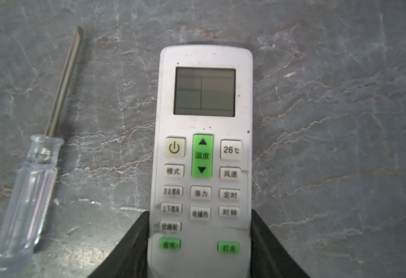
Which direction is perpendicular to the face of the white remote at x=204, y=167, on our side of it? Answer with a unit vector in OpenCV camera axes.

(0.02, -0.06, -1.00)

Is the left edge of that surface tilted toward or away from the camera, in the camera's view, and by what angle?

2 degrees toward the camera.

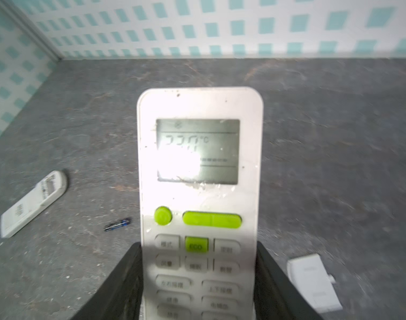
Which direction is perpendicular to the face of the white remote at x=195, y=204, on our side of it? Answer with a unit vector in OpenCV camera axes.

(-0.10, 0.12, -0.99)

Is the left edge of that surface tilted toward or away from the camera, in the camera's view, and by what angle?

8 degrees away from the camera.

